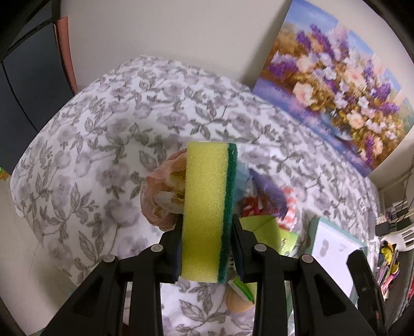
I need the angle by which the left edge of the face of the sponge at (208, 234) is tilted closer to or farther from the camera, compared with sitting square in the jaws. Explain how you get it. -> Normal (right, down, forward): (-0.05, -0.17, -0.98)
Line between the fingertips: (1.00, 0.01, 0.02)
Result: Farther by 4 degrees
